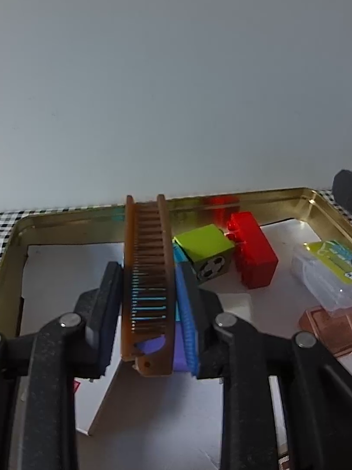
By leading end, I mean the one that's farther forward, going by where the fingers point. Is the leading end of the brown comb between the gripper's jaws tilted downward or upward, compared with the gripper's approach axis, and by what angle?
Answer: 37 deg up.
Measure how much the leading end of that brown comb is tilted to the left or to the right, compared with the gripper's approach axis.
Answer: 1 deg right.
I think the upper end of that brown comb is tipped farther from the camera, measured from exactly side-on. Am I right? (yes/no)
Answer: Yes.
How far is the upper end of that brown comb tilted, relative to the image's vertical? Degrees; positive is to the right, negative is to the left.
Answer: 1
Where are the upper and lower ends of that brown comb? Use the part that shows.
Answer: (150, 194) and (147, 377)
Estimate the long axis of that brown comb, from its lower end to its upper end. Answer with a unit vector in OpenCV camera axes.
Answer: (-0.04, -0.86, 0.51)
